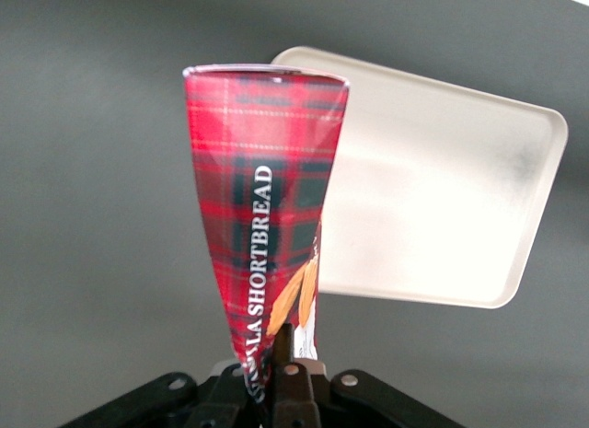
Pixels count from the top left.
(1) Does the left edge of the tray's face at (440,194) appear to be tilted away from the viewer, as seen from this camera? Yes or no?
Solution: no
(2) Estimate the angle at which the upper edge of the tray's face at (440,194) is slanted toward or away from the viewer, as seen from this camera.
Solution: 10 degrees toward the viewer
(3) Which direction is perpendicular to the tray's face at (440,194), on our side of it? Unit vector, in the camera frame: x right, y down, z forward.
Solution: x=0.14, y=0.19, z=-0.97
